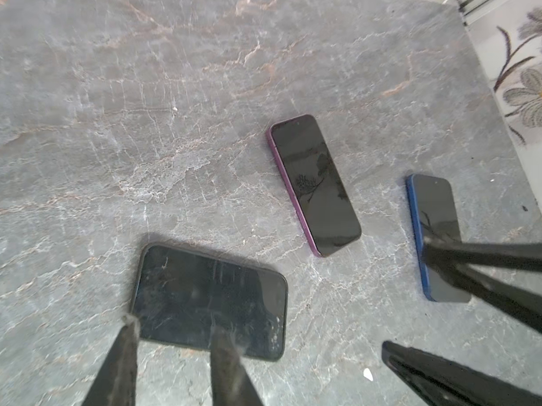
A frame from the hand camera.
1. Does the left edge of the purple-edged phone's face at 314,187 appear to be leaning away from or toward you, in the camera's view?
toward me
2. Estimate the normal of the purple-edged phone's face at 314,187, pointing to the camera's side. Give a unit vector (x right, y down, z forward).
[0.56, -0.16, -0.81]
